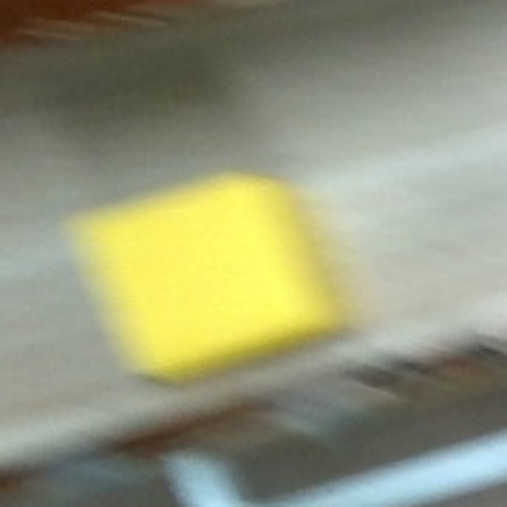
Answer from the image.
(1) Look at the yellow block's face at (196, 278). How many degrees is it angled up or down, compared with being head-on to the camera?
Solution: 3 degrees up
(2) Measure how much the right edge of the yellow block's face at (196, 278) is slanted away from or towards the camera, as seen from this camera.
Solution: 18 degrees towards the camera
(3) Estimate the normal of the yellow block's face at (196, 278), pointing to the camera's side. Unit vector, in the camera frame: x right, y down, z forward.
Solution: (-0.27, -0.07, -0.96)
